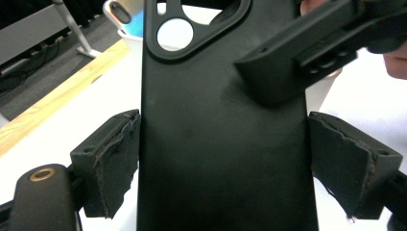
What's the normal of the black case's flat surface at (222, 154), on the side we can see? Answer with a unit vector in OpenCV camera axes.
[-0.11, -0.17, -0.98]
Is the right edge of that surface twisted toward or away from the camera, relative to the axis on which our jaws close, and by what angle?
Toward by 6 degrees.
